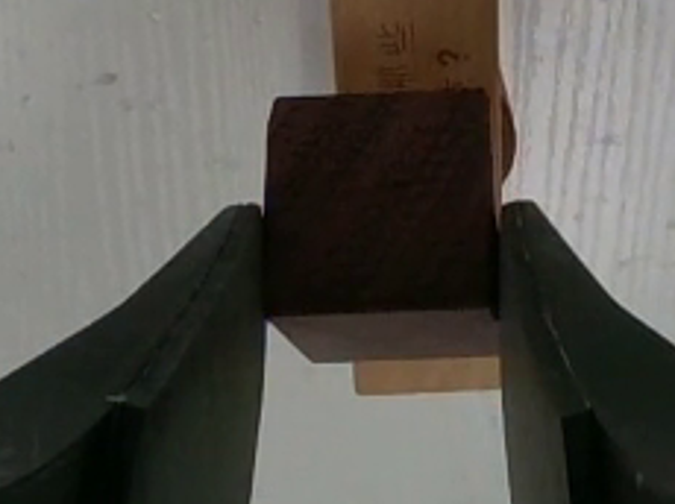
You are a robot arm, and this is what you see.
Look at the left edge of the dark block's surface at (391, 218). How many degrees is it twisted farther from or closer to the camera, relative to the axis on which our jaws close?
farther from the camera by 2 degrees

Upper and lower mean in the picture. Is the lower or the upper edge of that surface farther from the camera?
the upper edge

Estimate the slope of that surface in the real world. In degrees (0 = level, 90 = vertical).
37 degrees

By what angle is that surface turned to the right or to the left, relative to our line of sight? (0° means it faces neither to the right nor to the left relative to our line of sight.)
to the left by 5 degrees

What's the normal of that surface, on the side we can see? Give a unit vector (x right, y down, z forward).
(-0.12, -0.17, -0.98)

